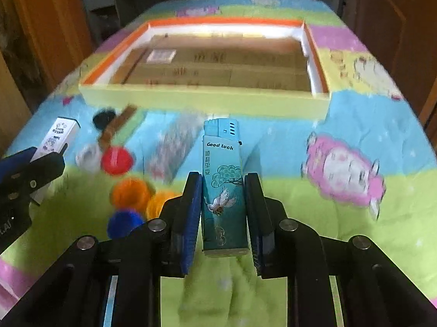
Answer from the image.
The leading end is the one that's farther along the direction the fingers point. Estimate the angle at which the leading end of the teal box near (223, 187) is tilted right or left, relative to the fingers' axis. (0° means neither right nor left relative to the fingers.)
left by 4°

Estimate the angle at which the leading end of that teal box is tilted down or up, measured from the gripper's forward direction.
up by 35°

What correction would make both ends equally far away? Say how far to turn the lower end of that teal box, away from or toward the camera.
turn it away from the camera by 25°

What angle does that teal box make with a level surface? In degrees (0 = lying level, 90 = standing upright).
9°

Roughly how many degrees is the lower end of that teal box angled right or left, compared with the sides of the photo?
right by 3°

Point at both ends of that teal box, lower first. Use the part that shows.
(227, 256) and (219, 119)

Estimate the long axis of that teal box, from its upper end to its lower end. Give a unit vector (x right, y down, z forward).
(0.04, 0.87, -0.48)

